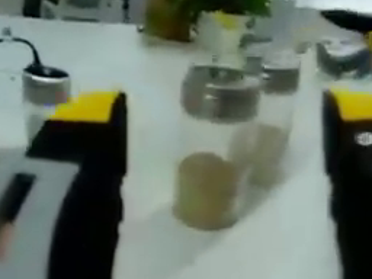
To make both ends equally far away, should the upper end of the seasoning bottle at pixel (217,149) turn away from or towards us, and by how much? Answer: turn it away from us by 30 degrees
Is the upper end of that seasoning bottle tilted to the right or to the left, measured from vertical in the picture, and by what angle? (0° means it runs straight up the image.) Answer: to the right by 6 degrees
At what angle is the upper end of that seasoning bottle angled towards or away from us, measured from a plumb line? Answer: away from us by 1 degree
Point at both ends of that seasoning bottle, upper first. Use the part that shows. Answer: (226,66) and (207,229)
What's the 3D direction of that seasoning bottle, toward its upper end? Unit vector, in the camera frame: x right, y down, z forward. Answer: x=0.08, y=-0.89, z=-0.45
